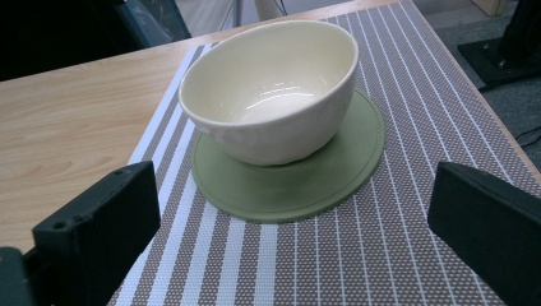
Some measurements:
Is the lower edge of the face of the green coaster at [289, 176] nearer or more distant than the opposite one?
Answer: Nearer.
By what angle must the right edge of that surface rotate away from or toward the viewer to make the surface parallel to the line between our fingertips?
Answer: Turn it away from the viewer by 15 deg.
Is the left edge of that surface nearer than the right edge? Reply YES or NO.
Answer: NO
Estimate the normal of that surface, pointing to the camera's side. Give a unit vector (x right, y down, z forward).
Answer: [-0.24, -0.65, -0.72]
